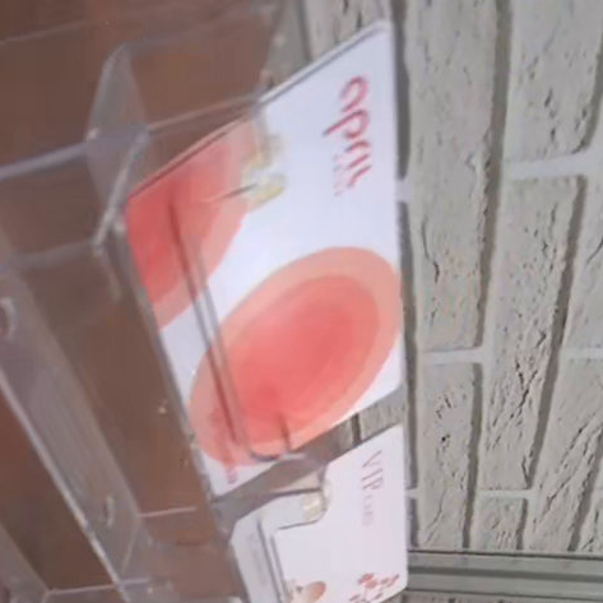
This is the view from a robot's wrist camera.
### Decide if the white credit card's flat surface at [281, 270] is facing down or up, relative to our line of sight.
down

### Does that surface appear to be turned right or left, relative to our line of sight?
right

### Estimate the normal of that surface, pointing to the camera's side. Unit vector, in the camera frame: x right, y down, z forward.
(0.48, 0.56, -0.68)

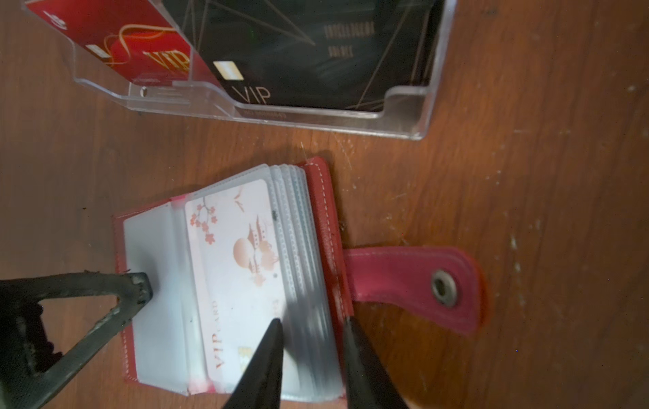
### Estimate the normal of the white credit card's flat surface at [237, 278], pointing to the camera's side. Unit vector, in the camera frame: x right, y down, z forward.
(-0.39, 0.04, -0.92)

